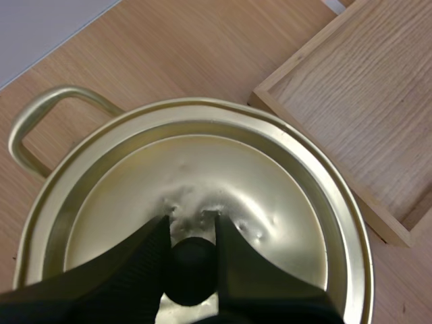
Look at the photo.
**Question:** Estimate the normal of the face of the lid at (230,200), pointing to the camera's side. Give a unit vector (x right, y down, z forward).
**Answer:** x=-0.02, y=-0.17, z=-0.99

